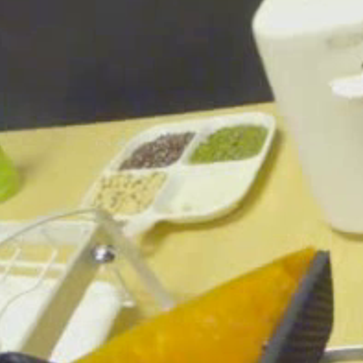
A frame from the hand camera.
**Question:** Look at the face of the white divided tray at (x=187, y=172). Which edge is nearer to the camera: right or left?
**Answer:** right

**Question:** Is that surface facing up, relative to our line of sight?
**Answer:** yes

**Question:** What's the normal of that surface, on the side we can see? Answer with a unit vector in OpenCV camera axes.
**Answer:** x=-0.37, y=-0.80, z=-0.48

